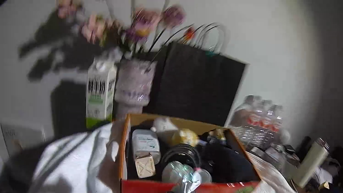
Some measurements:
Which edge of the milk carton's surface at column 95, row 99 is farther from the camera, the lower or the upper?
lower
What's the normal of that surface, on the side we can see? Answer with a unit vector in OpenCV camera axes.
[0.01, 0.28, -0.96]
